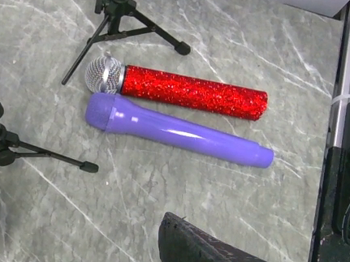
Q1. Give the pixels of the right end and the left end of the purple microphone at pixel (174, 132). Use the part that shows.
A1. (271, 161) and (87, 106)

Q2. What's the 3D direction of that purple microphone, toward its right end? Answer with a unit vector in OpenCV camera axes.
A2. [0.92, 0.30, 0.24]

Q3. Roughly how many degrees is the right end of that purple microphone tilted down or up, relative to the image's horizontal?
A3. 17 degrees down

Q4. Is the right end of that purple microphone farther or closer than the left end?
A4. farther

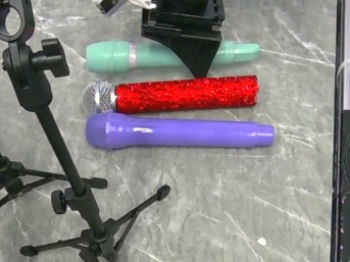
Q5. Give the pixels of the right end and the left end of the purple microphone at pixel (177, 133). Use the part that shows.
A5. (274, 136) and (86, 130)

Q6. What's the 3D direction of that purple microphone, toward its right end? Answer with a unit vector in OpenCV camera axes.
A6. [1.00, 0.04, -0.02]

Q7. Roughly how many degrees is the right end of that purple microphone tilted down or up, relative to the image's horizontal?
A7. 2 degrees down

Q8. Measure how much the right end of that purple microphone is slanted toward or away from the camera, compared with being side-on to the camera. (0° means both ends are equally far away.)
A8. 1 degree toward

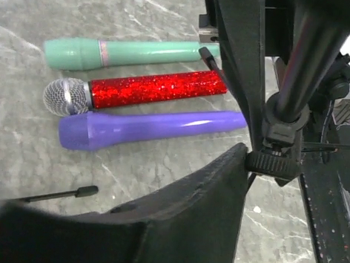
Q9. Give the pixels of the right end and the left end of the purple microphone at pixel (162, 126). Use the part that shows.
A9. (246, 119) and (58, 134)

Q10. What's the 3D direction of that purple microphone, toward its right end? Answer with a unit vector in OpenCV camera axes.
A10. [0.98, -0.08, 0.18]

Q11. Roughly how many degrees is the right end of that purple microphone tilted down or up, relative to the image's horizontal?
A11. 5 degrees up

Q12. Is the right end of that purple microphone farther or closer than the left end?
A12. farther

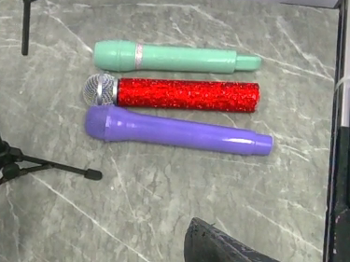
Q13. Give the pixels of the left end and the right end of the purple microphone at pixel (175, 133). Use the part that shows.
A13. (86, 120) and (272, 147)

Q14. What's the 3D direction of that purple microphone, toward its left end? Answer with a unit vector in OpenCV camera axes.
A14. [-0.99, -0.16, -0.05]

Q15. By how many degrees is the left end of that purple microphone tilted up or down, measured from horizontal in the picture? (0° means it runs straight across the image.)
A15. 8 degrees up

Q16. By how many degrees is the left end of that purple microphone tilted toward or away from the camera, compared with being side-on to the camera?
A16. 3 degrees toward

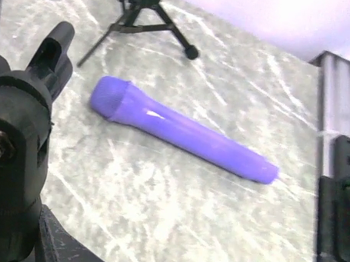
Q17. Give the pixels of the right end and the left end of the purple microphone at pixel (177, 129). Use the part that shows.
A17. (275, 178) and (94, 88)

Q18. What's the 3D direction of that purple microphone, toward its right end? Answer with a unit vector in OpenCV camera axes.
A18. [0.80, 0.44, 0.40]

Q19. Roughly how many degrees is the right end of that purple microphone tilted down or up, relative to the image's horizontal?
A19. 26 degrees down

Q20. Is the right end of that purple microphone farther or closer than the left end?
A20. farther

